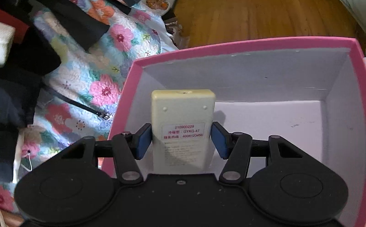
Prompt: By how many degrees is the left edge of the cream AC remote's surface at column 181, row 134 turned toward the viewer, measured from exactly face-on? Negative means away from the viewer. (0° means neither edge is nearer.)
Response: 9

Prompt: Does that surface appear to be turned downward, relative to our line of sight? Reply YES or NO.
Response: YES

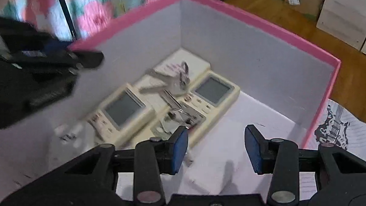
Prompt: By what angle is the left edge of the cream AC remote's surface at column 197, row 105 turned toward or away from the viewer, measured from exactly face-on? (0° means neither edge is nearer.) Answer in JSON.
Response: {"direction": "toward", "degrees": 5}

